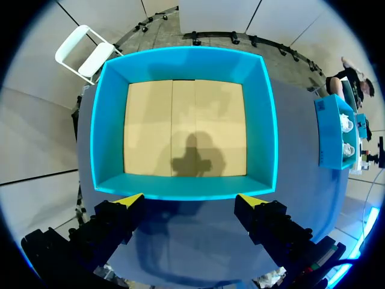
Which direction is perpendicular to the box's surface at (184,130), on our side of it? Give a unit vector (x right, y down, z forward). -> (0.02, -0.02, -1.00)
